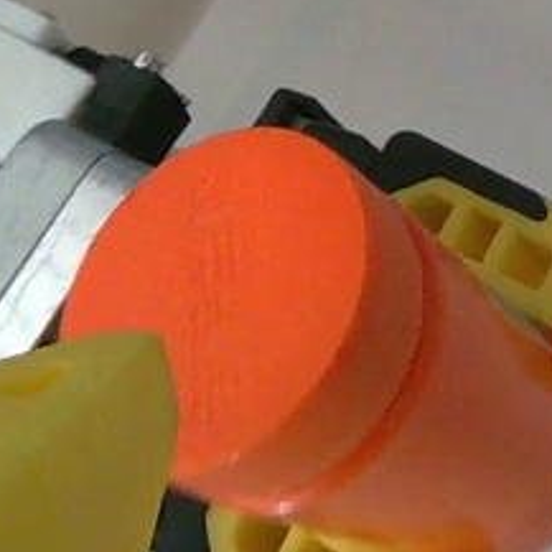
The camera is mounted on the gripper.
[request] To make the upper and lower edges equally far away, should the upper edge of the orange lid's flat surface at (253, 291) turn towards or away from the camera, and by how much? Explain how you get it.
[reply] Normal (right, down, forward): [-0.41, -0.31, -0.86]
Result: turn it 20° towards the camera
